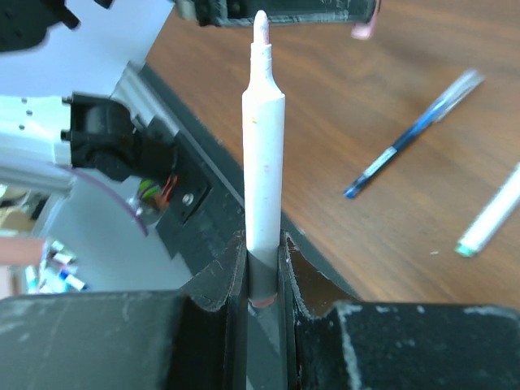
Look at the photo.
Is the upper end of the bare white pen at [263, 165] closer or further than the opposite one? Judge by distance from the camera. closer
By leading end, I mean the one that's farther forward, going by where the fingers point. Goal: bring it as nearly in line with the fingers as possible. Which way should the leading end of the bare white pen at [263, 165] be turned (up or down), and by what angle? turn it down by 70 degrees
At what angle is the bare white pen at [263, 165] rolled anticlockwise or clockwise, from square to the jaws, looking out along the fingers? 0 degrees
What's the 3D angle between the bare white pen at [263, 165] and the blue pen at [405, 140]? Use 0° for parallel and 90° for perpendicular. 42 degrees
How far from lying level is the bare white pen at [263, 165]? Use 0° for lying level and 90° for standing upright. 34 degrees
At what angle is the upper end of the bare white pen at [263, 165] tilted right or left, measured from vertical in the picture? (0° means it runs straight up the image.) 0 degrees
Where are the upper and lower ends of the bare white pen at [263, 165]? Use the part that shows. [262, 10] and [264, 306]
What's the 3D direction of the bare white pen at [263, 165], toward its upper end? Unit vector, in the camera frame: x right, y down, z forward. (-0.01, -0.87, -0.48)
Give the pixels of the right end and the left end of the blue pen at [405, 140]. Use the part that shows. [478, 72] and [345, 195]
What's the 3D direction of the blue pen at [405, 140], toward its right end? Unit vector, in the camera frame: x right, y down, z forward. (0.65, -0.68, -0.33)
